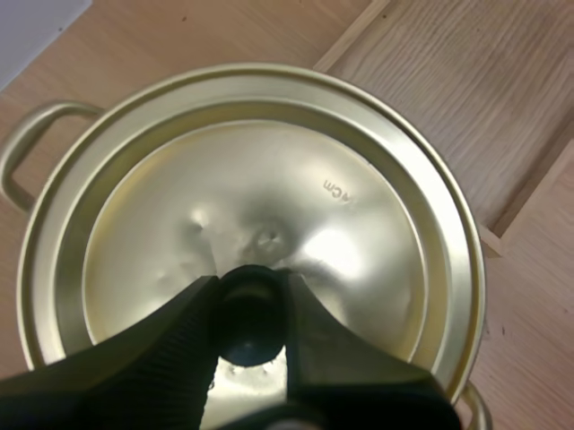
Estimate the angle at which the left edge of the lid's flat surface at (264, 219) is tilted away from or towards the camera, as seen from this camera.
4° away from the camera

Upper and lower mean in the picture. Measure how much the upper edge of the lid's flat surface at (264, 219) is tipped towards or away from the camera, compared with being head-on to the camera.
3° towards the camera

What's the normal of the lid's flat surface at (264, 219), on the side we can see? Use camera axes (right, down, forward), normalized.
x=0.00, y=0.04, z=-1.00

